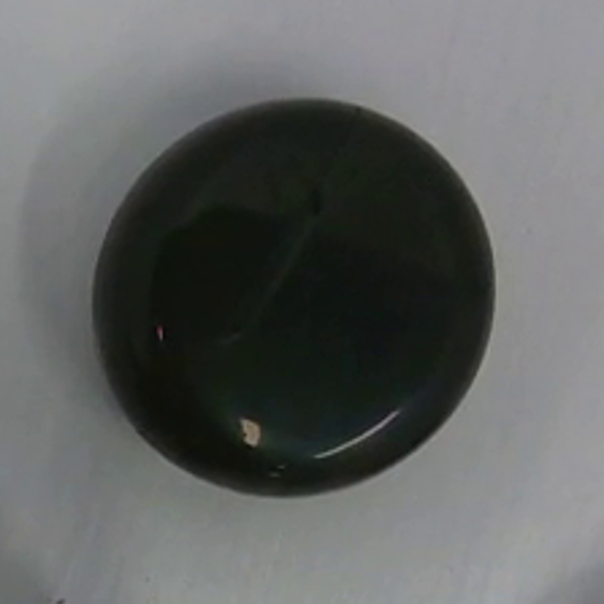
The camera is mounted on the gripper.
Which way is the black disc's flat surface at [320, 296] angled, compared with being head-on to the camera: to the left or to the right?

right

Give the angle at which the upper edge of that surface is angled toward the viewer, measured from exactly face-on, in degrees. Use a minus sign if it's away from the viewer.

-3

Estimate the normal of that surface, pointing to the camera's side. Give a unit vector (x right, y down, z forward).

x=0.31, y=-0.05, z=-0.95

